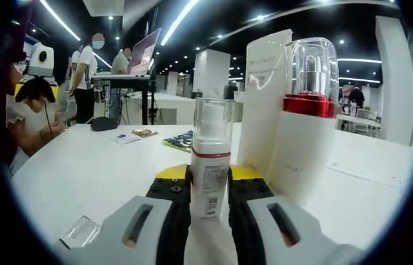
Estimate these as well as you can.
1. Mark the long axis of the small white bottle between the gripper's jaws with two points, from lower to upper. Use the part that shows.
(206, 217) and (214, 99)
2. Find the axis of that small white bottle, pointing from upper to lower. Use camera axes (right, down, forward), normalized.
[-0.05, 0.99, 0.13]
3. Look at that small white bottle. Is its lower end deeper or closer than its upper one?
deeper
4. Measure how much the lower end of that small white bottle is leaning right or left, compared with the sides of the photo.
4° left
